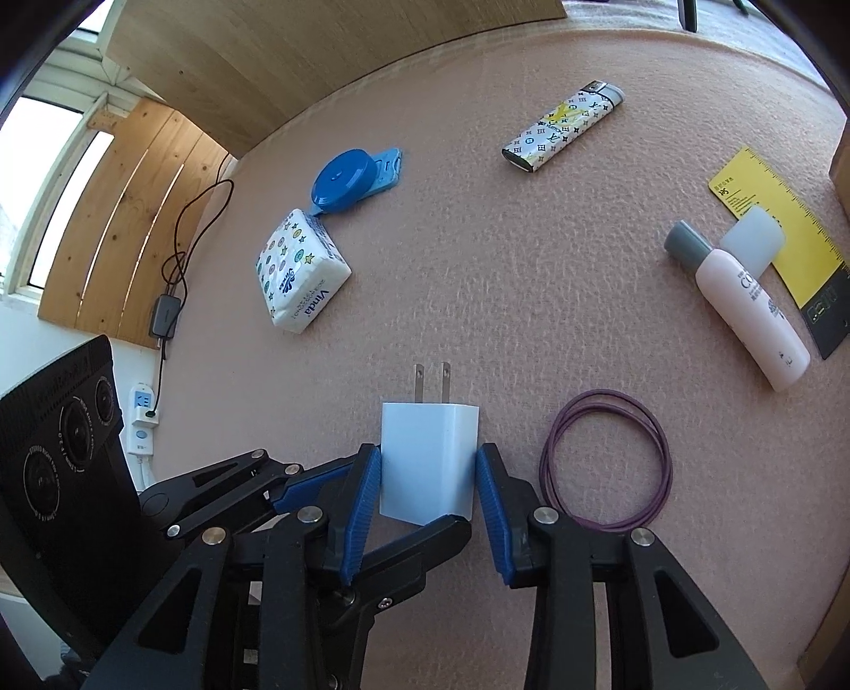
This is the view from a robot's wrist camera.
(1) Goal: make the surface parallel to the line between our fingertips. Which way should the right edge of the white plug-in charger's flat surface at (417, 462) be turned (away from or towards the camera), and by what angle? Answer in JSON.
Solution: {"turn": "away", "degrees": 28}
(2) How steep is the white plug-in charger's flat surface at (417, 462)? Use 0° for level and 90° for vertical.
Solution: 3 degrees.
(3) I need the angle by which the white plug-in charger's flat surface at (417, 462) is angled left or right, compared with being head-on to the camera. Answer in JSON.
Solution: {"direction": "left", "degrees": 30}
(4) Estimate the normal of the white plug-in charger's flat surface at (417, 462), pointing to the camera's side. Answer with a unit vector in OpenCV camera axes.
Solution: [-0.48, -0.20, -0.86]
